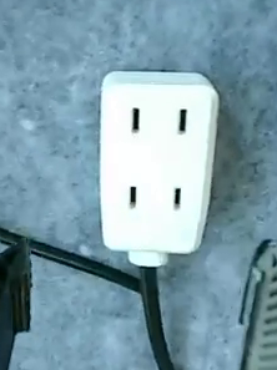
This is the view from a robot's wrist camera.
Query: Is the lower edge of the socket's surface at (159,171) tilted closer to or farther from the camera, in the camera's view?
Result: Farther from the camera
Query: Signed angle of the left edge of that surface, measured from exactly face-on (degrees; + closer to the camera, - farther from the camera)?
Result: 4
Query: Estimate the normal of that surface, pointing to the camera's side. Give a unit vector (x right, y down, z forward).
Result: (0.03, 0.43, -0.90)
